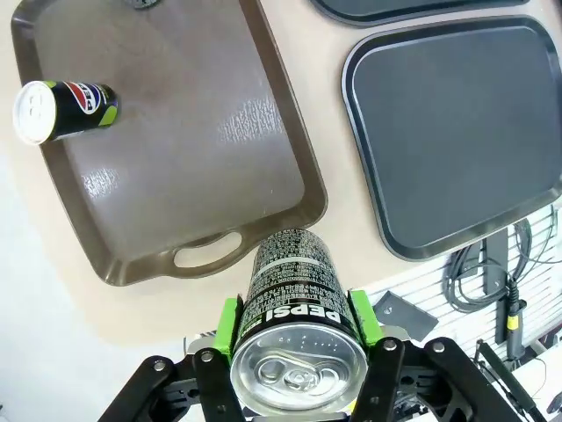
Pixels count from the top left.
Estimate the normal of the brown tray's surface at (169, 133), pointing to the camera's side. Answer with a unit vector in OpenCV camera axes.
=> x=0.03, y=0.31, z=-0.95
